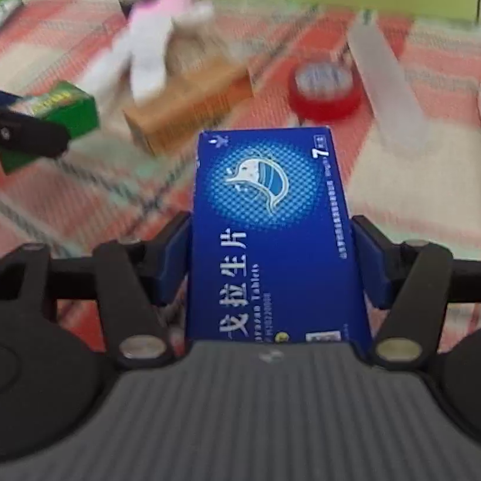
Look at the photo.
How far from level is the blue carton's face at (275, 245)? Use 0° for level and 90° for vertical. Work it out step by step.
Normal (right, down, forward): [-0.09, -0.51, -0.86]
Up: [-0.17, -0.56, -0.81]
Result: 7 degrees
